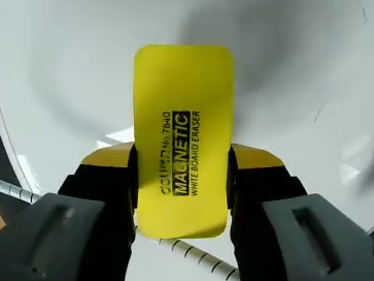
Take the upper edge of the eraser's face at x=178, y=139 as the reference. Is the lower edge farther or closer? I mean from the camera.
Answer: Farther
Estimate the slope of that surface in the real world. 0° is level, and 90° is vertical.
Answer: 6°
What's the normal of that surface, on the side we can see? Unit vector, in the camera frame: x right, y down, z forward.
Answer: (0.02, 0.22, -0.97)
